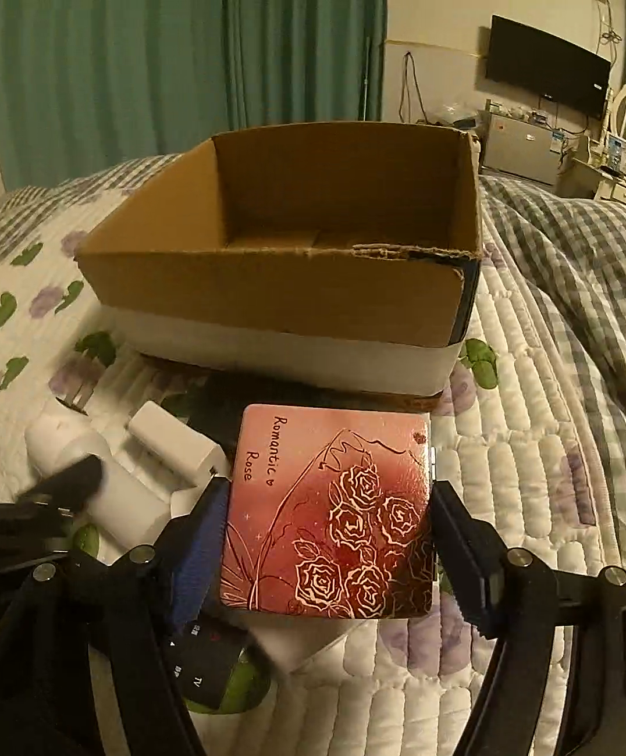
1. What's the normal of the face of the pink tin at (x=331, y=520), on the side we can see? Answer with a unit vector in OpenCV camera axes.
(-0.02, -0.52, -0.85)
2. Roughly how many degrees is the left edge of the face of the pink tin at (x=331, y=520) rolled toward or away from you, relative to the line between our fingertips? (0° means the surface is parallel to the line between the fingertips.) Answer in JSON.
{"direction": "toward", "degrees": 1}
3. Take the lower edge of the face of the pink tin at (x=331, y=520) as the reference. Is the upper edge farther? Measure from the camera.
yes
